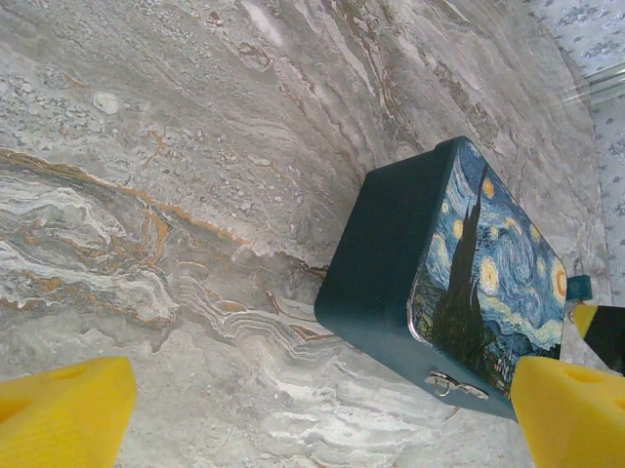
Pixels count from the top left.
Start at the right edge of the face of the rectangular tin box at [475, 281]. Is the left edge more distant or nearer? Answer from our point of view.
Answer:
Nearer.
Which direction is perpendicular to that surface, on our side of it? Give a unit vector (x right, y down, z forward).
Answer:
[0.61, -0.12, -0.78]
